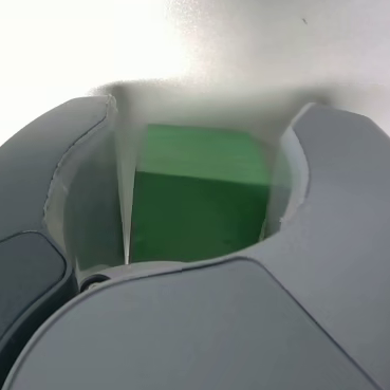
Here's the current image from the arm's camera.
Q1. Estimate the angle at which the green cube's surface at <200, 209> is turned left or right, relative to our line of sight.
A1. right by 1°

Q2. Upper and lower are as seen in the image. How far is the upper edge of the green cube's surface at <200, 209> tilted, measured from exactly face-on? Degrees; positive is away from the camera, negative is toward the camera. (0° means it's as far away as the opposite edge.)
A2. -29

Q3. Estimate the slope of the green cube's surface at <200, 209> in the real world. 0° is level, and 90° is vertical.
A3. 5°

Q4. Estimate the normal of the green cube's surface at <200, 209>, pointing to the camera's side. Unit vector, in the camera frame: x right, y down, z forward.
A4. [0.00, 0.46, -0.89]

